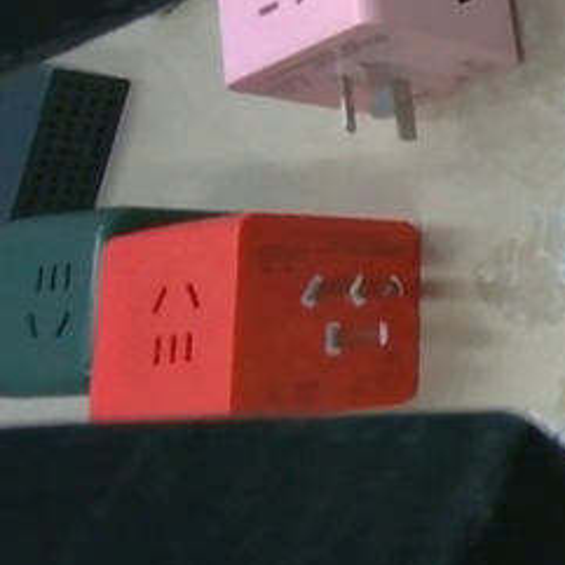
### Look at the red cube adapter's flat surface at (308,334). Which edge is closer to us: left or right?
Left

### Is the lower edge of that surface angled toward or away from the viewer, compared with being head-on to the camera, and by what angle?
Toward by 1°

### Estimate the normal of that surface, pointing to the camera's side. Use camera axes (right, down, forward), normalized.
x=0.58, y=-0.05, z=-0.81

